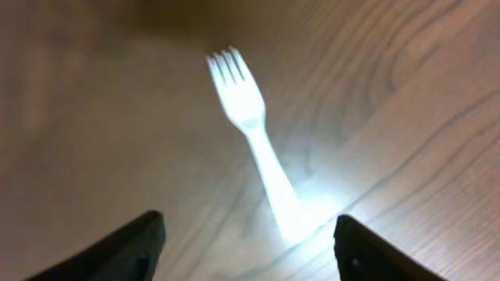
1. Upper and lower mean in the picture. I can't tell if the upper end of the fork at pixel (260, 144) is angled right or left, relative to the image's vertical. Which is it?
left
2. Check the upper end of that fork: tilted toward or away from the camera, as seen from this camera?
toward
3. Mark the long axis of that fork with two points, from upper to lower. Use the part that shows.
(221, 50) and (299, 240)
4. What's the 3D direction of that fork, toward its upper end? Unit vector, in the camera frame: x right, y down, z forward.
x=-0.37, y=-0.88, z=-0.29
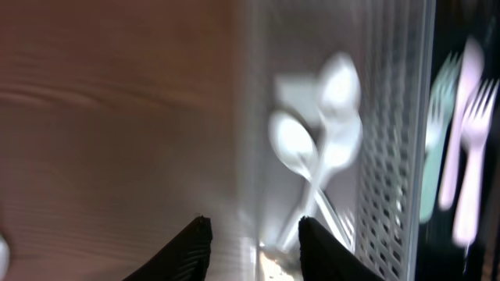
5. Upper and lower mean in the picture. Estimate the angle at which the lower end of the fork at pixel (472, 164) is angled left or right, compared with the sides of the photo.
5 degrees left
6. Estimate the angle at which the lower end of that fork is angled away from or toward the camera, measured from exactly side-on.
9 degrees away
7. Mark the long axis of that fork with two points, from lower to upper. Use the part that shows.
(465, 247) and (480, 81)
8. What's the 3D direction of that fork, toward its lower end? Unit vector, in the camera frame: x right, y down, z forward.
x=0.00, y=0.99, z=0.10
